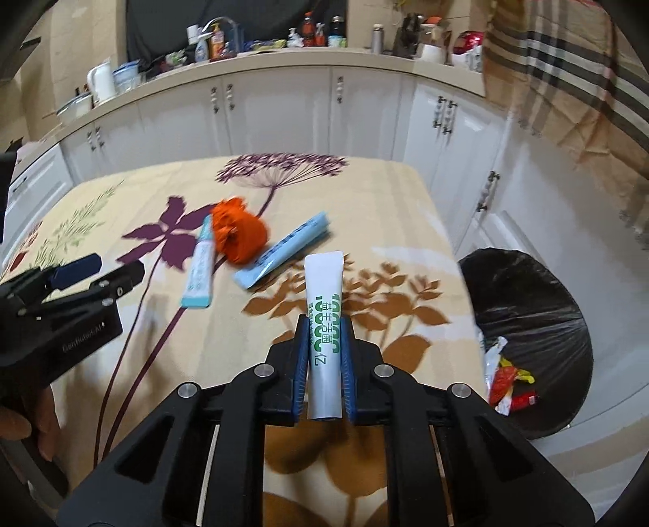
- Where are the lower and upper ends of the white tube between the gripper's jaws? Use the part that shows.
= (325, 419) and (323, 251)
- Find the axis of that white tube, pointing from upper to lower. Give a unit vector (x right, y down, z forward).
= (0.01, 0.74, -0.67)
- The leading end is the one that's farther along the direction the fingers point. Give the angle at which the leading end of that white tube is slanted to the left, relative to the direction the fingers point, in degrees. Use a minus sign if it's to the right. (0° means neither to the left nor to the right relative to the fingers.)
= 1
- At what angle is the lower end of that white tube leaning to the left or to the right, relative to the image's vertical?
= Right by 1°
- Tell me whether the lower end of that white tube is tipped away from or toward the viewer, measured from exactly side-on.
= Toward
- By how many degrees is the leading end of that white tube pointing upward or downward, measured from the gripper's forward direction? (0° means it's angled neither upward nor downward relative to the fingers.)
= Up by 32°
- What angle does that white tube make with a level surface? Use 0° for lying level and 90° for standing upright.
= 0°
